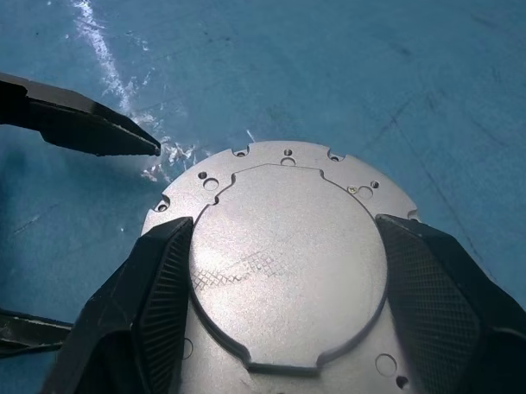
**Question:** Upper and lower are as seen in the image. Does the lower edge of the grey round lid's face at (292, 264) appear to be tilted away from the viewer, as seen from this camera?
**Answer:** No

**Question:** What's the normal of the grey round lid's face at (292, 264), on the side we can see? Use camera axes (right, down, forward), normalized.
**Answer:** [0.01, -0.55, -0.83]

